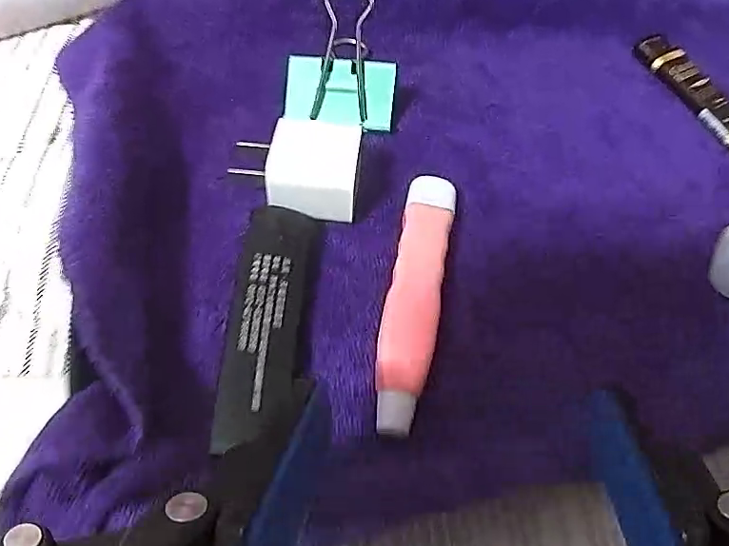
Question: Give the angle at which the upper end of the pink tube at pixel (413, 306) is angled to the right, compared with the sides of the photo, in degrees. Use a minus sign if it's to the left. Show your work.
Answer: Ends: upper (436, 177); lower (391, 436)
Result: 10

